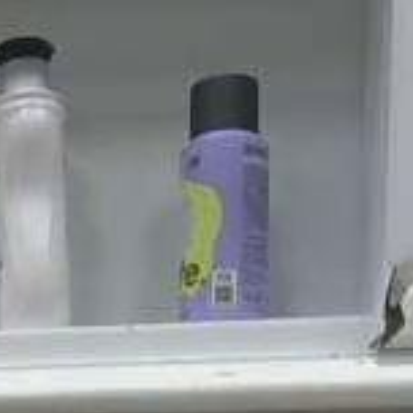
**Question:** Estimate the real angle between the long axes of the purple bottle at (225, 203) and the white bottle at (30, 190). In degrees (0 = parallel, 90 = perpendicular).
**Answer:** 1°

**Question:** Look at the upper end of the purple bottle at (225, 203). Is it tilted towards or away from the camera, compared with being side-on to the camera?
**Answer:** away

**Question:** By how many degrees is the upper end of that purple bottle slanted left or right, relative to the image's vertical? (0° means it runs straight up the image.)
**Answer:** left by 2°

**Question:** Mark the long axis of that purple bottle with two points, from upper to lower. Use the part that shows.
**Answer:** (221, 76) and (228, 321)

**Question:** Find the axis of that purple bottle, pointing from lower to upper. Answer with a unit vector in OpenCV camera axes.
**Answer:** (-0.06, -0.95, 0.32)

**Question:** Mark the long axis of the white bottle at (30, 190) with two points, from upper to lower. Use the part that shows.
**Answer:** (25, 38) and (35, 328)

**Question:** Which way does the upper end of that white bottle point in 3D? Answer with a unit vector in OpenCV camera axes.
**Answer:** (-0.06, -0.95, 0.31)

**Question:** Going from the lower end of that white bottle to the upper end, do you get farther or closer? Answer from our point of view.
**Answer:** farther

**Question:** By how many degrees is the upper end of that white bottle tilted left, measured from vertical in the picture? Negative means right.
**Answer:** 2

